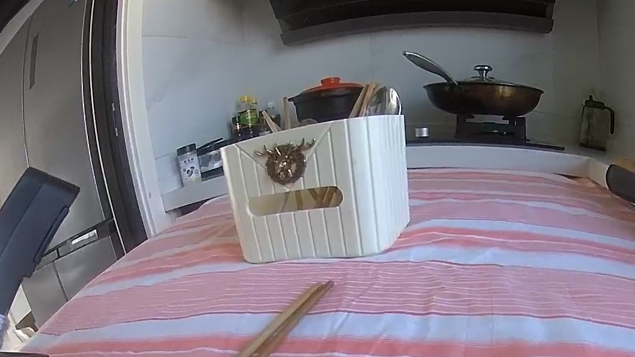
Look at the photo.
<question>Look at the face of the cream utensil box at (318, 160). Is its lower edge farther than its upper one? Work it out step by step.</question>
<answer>Normal (right, down, forward): (-0.41, 0.18, -0.89)
Result: Yes.</answer>
